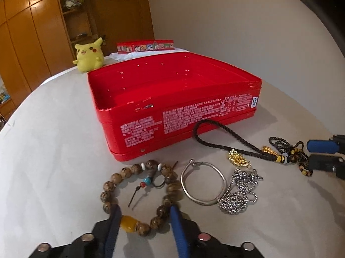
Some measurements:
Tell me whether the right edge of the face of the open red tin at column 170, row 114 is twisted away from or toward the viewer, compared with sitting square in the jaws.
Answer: away from the viewer
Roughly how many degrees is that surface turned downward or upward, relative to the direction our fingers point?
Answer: 31° downward
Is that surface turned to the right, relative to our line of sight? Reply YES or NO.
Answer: YES
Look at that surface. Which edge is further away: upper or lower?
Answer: the lower edge
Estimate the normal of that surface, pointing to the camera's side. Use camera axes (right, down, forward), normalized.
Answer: x=0.48, y=0.51, z=-0.72
